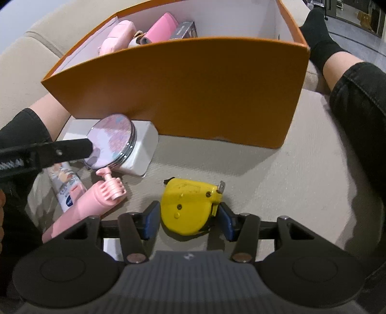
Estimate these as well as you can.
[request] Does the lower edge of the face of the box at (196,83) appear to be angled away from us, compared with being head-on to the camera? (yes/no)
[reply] yes
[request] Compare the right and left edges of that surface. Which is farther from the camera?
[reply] left
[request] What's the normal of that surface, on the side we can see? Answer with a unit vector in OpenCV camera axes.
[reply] [-0.27, 0.88, -0.40]
